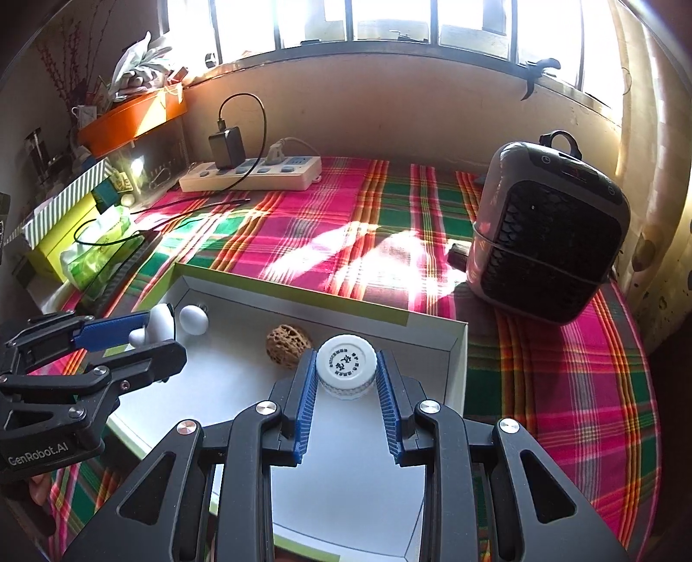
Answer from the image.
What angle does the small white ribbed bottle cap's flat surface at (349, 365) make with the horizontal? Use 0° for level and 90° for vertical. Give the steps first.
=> Normal (right, down, forward): (-0.05, -0.59, -0.81)
Up: (-0.04, -0.69, -0.72)
Result: 8 deg
